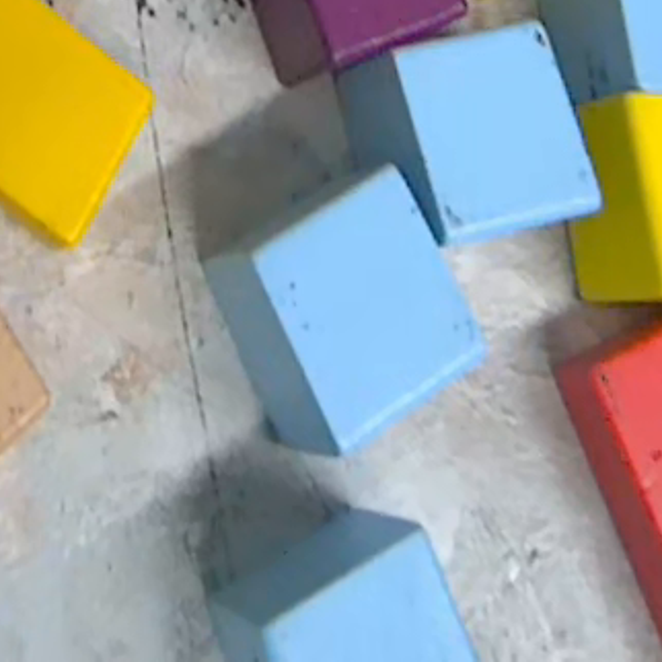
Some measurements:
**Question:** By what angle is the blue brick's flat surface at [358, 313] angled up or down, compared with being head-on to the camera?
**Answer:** up by 2°

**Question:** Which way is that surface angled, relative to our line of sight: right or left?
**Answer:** right

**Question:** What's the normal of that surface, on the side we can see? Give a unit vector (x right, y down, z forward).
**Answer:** x=0.33, y=-0.03, z=-0.94

